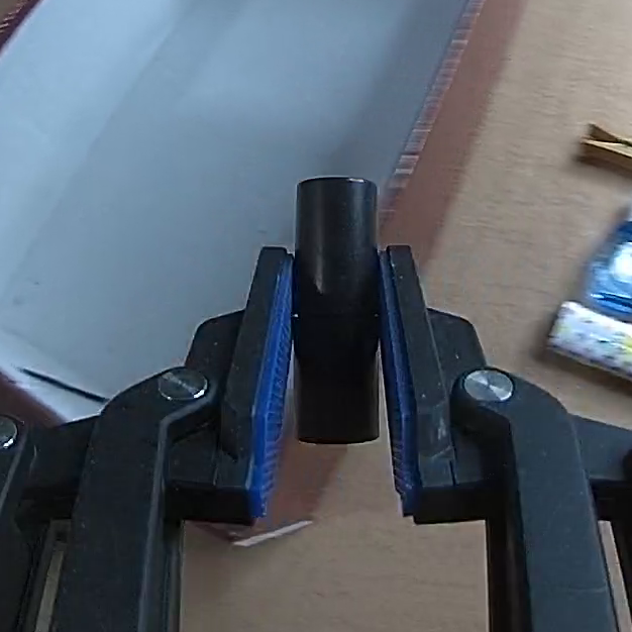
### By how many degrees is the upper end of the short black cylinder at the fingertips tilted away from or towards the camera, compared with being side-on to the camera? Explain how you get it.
Ends: upper (338, 177); lower (337, 444)
Axis, lower to upper (right, down, forward): (0.01, -1.00, -0.04)
Result: Towards the camera by 2°.

